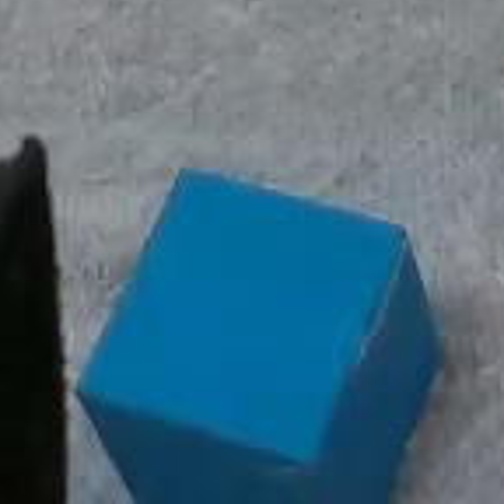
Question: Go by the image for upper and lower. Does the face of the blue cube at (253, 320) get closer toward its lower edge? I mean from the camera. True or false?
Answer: true

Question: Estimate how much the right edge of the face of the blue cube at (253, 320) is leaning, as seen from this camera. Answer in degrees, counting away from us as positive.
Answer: -12

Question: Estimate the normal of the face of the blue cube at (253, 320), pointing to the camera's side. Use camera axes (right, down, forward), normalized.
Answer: x=-0.18, y=-0.53, z=-0.83

